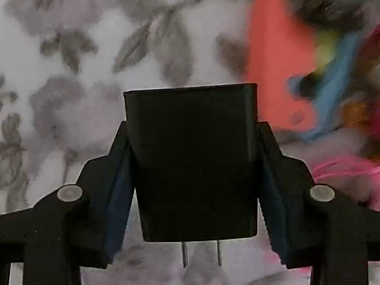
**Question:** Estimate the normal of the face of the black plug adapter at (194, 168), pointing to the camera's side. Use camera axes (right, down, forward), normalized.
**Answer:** (-0.07, 0.24, -0.97)

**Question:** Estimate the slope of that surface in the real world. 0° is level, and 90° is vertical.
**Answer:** 13°

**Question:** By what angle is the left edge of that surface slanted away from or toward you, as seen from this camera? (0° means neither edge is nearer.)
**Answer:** 4° away

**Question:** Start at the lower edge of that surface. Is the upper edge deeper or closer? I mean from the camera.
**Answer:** Closer

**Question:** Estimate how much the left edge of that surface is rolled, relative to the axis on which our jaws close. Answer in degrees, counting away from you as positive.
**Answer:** 5

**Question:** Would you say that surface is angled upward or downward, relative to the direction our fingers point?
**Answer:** Up

